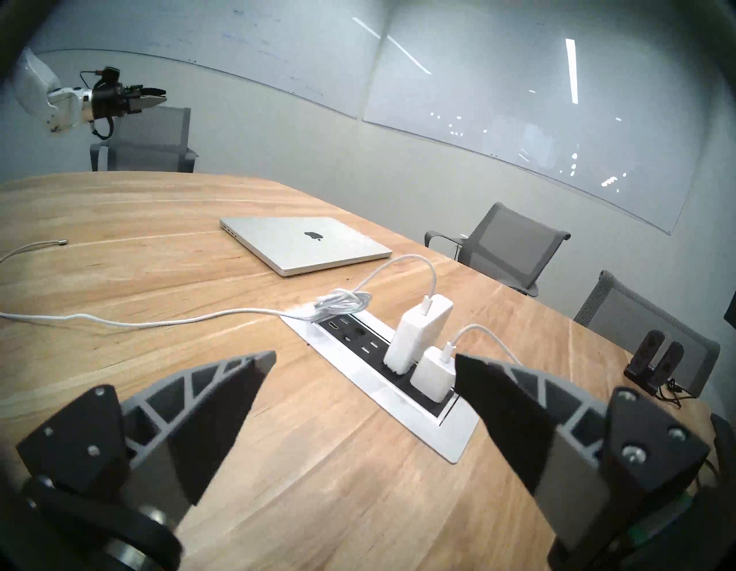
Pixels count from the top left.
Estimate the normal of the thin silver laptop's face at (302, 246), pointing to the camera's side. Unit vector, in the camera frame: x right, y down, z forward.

x=0.29, y=-0.85, z=-0.43

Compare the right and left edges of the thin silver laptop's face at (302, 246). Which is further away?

Right.

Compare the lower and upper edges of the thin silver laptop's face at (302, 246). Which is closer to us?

Lower.

